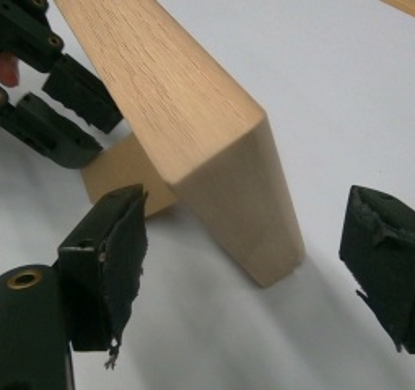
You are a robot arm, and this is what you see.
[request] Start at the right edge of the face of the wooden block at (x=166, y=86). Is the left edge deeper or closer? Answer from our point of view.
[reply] Deeper.
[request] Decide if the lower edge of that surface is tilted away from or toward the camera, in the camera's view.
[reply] Toward the camera.
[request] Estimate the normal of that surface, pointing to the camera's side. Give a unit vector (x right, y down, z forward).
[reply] x=-0.24, y=-0.42, z=-0.88
